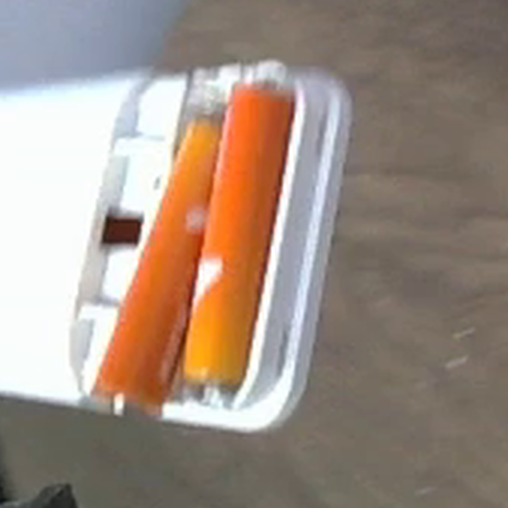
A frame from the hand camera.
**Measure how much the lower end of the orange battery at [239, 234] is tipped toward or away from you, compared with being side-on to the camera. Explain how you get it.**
Ends: lower [213, 388]; upper [264, 85]
Axis, upper to lower (right, down, forward): x=-0.15, y=0.99, z=-0.05
Result: Toward by 4°

